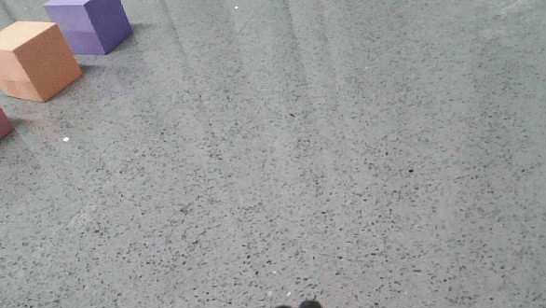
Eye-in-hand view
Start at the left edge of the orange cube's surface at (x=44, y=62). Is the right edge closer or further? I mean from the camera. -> further
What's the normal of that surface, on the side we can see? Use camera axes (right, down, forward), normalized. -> [0.86, 0.16, -0.48]
